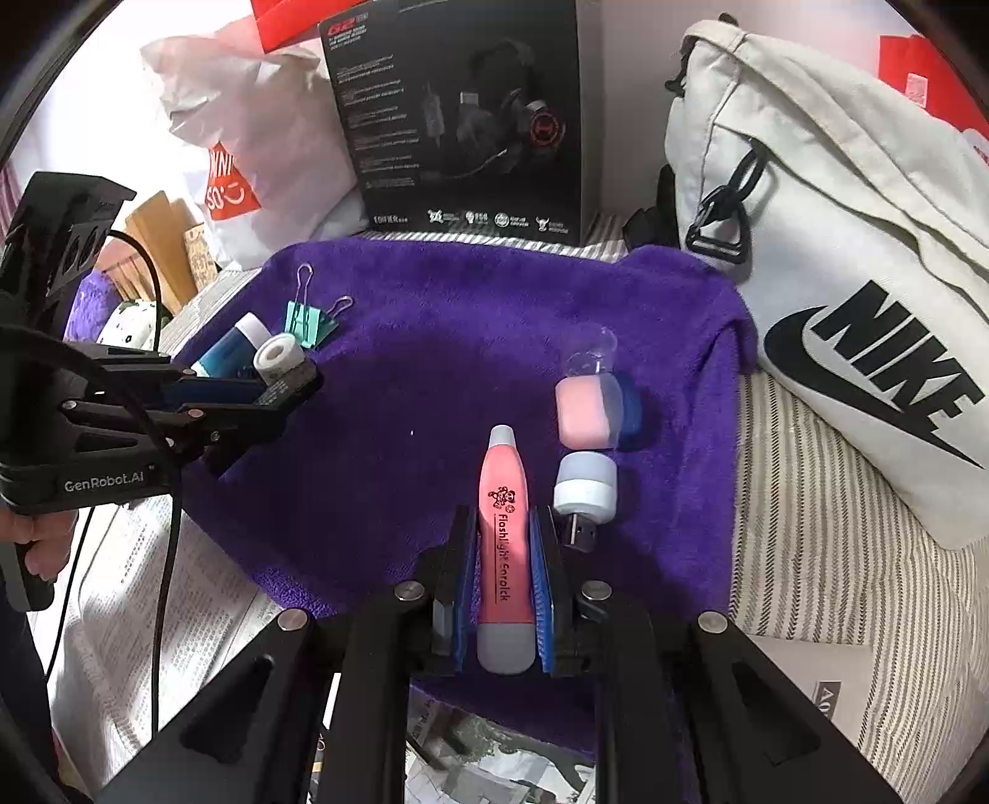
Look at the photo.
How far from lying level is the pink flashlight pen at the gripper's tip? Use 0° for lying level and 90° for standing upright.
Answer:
8°
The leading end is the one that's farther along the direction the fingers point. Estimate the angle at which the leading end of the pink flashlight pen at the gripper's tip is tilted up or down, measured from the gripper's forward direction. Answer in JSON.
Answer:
{"direction": "up", "degrees": 32}
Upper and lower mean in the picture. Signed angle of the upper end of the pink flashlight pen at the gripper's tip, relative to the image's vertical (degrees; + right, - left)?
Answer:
-2
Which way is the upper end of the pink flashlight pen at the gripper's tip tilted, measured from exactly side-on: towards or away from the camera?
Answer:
away
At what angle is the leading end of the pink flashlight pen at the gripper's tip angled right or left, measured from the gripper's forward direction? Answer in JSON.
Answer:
{"direction": "left", "degrees": 2}
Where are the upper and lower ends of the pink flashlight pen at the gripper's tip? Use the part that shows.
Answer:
(x=500, y=425) and (x=510, y=674)
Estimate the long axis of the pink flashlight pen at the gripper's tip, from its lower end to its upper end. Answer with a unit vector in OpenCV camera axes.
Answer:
[-0.02, -0.69, 0.72]
